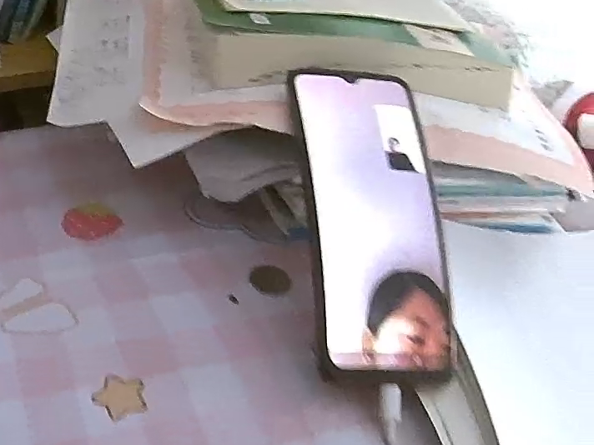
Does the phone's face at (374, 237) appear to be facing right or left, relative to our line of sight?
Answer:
Right
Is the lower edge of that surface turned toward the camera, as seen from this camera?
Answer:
Yes
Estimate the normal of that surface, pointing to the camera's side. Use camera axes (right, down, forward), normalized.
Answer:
(0.21, -0.34, -0.92)
